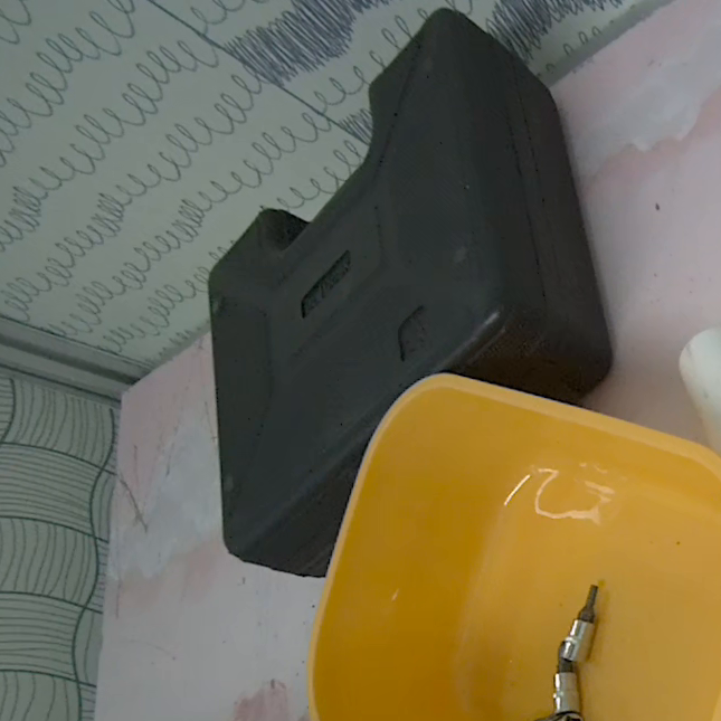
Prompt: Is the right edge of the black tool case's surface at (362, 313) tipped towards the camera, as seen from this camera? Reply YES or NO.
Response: YES

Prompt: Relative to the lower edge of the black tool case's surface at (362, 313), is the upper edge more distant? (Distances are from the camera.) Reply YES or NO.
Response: YES

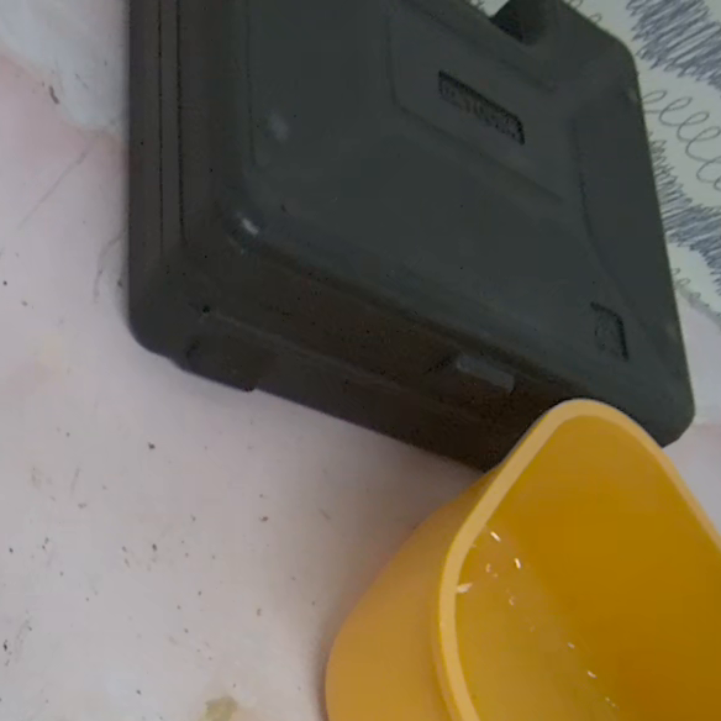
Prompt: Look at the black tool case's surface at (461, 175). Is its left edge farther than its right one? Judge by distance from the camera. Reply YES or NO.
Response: NO

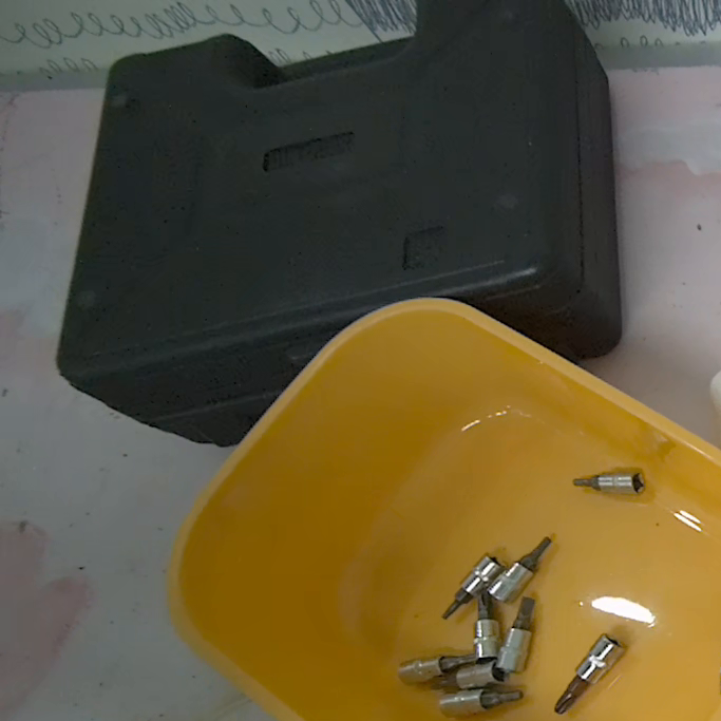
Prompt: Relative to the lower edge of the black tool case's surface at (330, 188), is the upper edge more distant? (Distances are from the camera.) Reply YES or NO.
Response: YES

